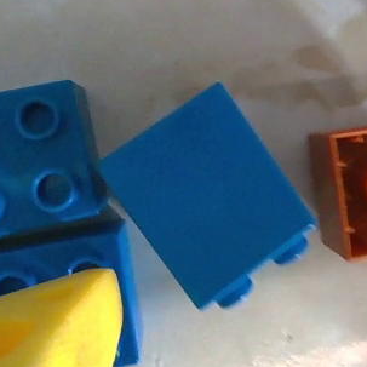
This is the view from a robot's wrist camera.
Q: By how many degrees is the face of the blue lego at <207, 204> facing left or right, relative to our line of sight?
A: 5° right
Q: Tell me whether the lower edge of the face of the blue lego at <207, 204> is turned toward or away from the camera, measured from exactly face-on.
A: away from the camera
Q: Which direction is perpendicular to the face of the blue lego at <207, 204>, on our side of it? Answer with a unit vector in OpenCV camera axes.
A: (0.04, 0.10, -0.99)
